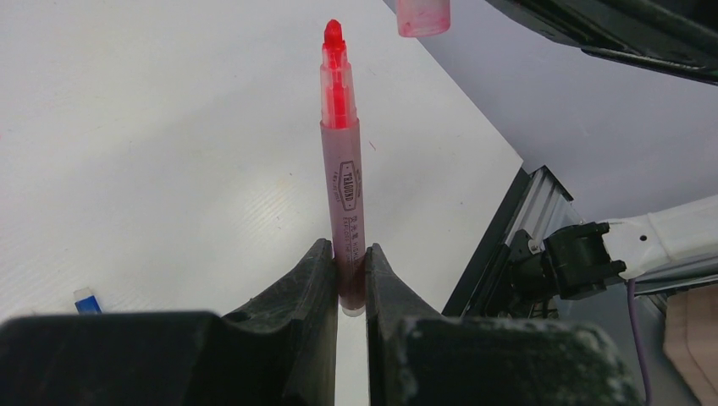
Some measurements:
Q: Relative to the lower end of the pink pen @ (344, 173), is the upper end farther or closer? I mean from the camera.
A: Closer.
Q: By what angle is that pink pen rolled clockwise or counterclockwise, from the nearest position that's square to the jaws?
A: 2 deg counterclockwise.
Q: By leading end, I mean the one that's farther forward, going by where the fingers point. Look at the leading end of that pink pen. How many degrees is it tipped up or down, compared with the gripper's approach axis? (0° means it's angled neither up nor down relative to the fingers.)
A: 70 deg up.
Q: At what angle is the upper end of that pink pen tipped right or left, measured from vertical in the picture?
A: 4 deg left.
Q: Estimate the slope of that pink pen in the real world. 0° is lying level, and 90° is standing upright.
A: 46 deg.
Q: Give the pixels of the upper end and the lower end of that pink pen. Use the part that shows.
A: (333, 19) and (354, 316)
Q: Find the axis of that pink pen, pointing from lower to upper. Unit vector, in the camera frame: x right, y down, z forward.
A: (-0.04, -0.86, -0.50)
